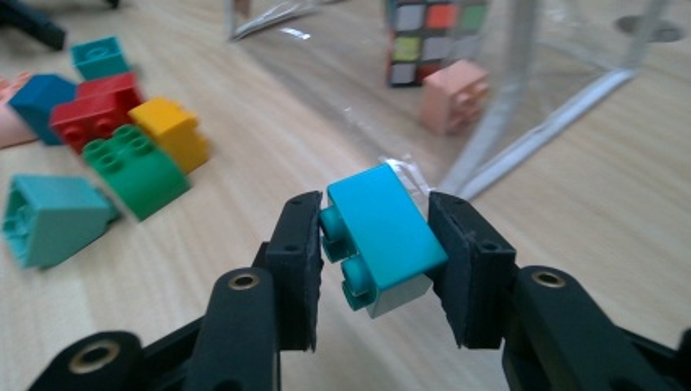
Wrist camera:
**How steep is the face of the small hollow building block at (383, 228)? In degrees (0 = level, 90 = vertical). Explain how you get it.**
Normal (right, down, forward): [-0.01, -0.53, -0.85]
Up: [-0.03, -0.64, -0.77]
Result: 8 deg

